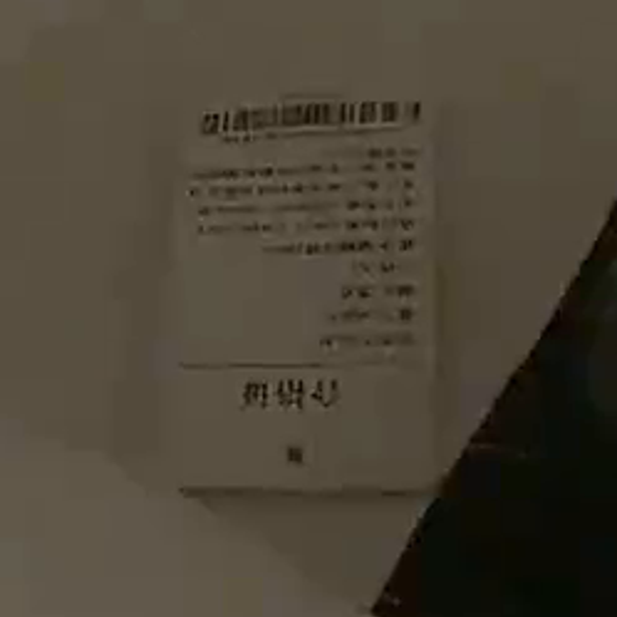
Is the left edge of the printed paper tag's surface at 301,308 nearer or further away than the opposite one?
Further away.

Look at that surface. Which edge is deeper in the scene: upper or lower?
The upper edge.

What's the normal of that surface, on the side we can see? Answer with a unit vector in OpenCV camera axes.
[-0.14, -0.65, -0.74]

